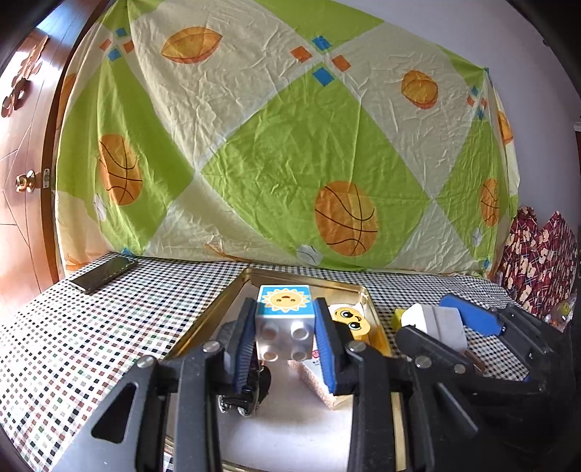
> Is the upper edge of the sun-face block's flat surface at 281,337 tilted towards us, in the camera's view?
Yes.
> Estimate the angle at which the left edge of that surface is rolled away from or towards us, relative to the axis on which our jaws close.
Away by 3 degrees.
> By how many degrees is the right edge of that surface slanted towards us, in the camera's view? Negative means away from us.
3
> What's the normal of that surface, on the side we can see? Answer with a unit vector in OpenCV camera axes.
[-0.01, 0.17, -0.98]
